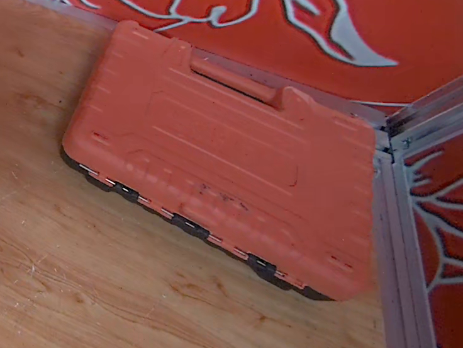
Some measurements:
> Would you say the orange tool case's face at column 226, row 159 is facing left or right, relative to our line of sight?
Right
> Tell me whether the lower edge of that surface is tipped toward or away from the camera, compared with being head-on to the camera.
Toward the camera
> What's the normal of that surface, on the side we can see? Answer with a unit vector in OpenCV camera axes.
x=0.54, y=-0.44, z=-0.72
